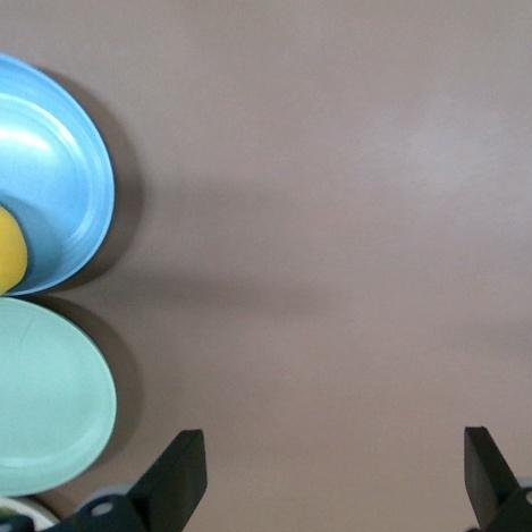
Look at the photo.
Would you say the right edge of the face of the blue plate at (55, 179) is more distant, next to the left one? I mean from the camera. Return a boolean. false
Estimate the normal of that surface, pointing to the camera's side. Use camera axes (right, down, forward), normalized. x=-0.13, y=0.19, z=-0.97
